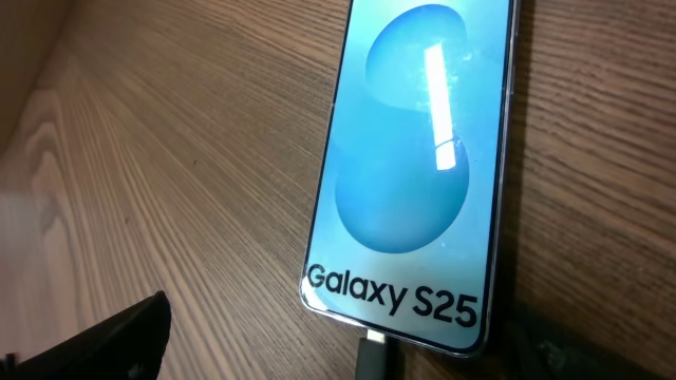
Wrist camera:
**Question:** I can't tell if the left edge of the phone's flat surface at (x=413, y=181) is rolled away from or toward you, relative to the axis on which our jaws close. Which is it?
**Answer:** Away from me.

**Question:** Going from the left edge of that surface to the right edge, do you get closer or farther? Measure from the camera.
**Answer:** Closer.

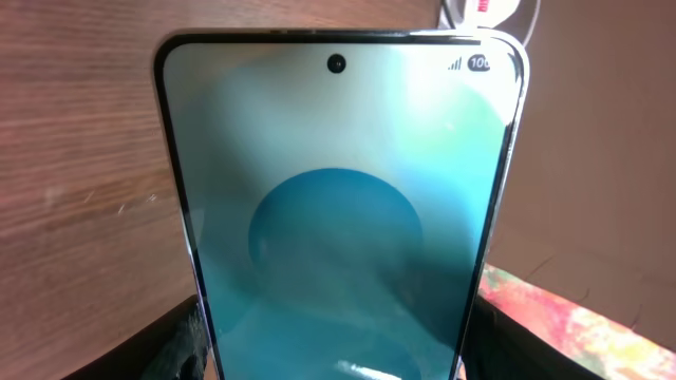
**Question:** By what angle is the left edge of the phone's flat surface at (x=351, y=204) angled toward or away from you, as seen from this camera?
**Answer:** 2° toward me.

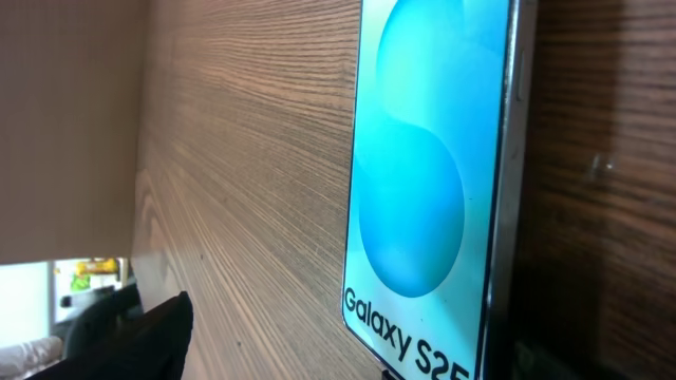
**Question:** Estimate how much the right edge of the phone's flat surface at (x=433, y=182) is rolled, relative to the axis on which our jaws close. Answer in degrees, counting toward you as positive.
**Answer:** 57

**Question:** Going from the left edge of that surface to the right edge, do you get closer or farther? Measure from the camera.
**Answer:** Closer.

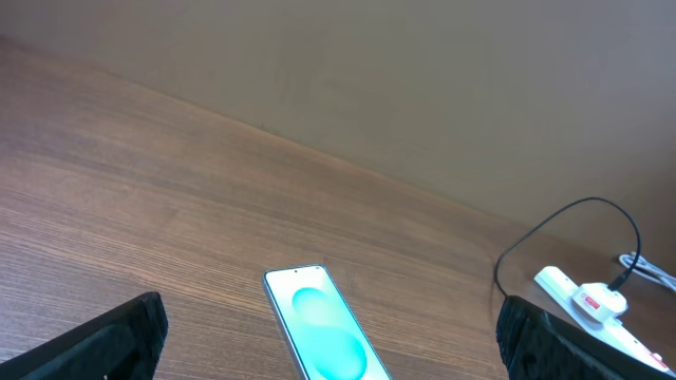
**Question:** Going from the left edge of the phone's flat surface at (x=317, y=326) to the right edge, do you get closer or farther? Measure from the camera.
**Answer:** Farther.

